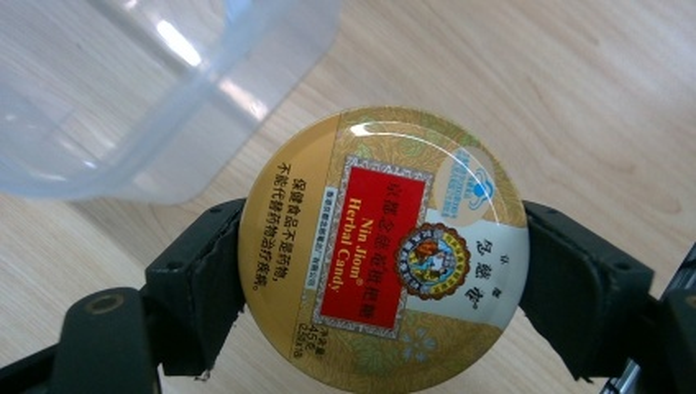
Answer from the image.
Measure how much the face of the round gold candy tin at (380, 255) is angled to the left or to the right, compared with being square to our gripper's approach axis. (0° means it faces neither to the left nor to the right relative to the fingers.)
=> To the left by 2°.
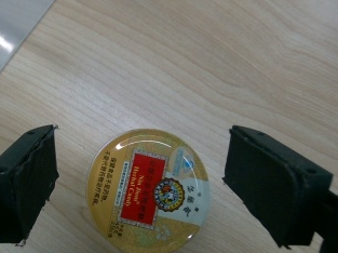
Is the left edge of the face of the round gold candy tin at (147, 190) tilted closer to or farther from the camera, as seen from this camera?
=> Closer to the camera.
